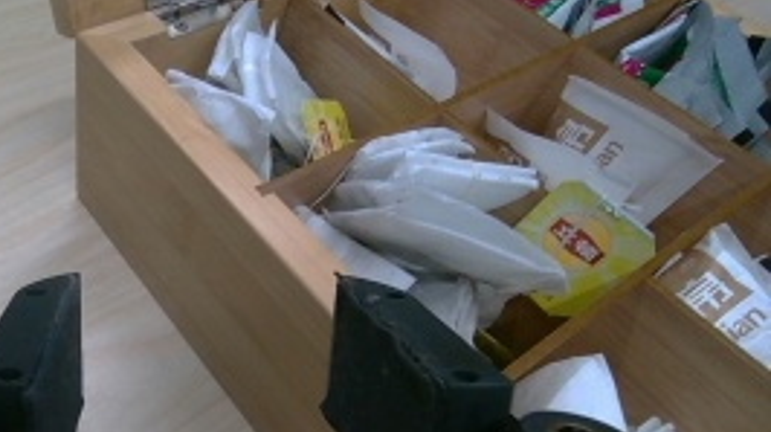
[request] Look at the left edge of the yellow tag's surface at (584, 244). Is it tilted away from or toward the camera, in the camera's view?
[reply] Away.
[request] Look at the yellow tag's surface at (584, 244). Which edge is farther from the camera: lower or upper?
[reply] Lower.
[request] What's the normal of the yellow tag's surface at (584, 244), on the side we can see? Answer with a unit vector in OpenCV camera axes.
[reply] (-0.43, 0.18, -0.88)
